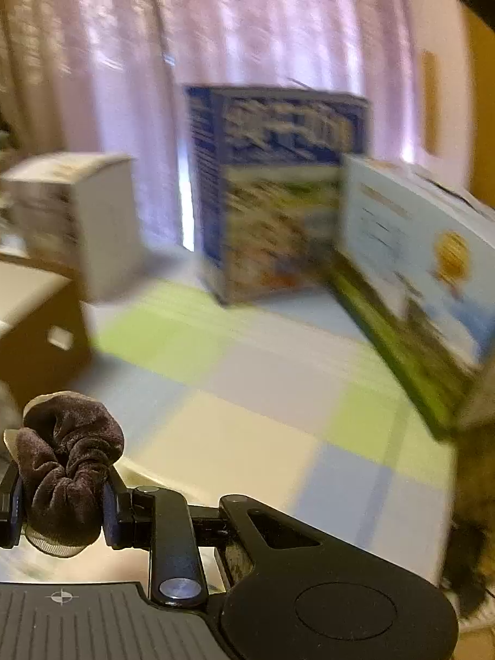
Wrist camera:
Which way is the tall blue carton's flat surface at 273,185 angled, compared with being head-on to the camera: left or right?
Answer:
Right.
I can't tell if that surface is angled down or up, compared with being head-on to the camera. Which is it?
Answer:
Down.
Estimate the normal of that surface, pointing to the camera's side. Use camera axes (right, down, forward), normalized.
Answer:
(0.39, 0.57, -0.72)
